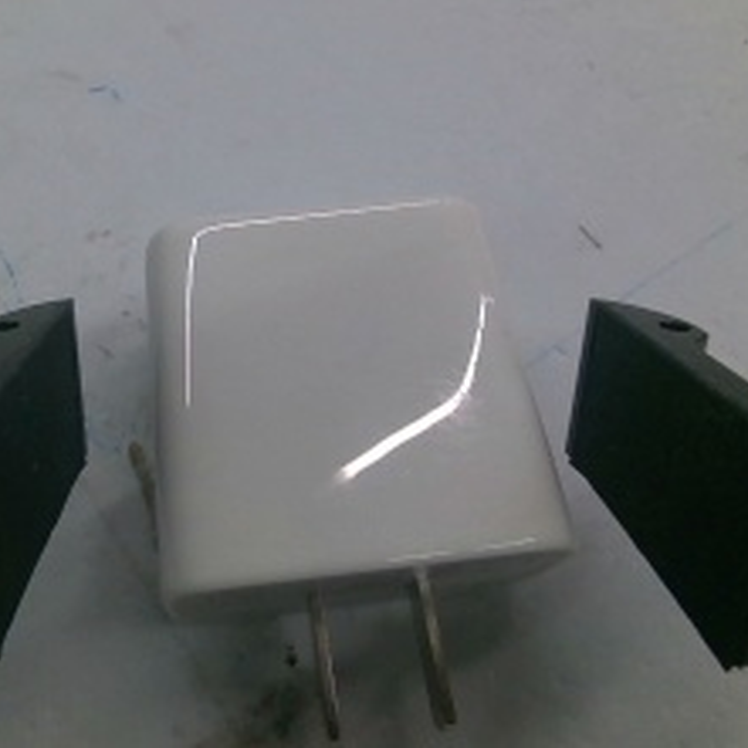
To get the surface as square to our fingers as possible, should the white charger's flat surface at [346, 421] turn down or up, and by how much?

turn it down by 43 degrees

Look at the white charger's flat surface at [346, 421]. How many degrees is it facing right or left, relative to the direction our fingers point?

left by 3 degrees

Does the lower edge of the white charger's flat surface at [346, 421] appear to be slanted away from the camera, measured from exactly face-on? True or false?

false

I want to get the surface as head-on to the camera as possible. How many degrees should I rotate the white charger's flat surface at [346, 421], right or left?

turn it left by 4 degrees

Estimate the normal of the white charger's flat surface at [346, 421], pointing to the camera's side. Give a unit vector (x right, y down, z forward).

(0.10, -0.39, -0.92)

